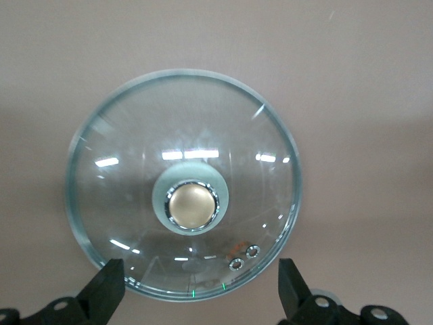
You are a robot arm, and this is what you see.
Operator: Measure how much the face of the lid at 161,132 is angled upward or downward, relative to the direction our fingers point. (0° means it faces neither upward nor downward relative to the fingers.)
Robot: 1° down
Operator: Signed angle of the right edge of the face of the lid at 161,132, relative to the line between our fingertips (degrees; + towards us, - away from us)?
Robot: -8
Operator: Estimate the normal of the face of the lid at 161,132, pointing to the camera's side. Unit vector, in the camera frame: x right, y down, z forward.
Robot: x=0.12, y=0.09, z=-0.99
